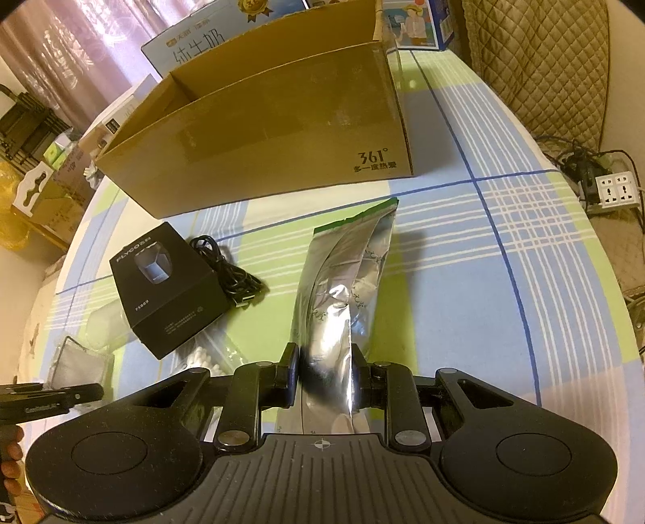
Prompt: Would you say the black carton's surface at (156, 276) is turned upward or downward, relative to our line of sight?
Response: upward

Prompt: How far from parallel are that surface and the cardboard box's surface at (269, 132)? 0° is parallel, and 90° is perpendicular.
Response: 72 degrees

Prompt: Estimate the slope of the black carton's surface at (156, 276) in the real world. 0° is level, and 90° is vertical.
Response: 19 degrees

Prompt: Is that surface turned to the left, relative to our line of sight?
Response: yes

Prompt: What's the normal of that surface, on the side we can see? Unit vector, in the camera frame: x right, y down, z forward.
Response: [-0.14, -0.73, -0.67]

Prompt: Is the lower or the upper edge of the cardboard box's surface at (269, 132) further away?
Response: the lower edge

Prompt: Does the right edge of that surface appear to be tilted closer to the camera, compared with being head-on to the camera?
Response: yes

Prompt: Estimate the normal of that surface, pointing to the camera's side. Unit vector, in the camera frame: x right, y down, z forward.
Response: [-0.13, 0.88, -0.46]

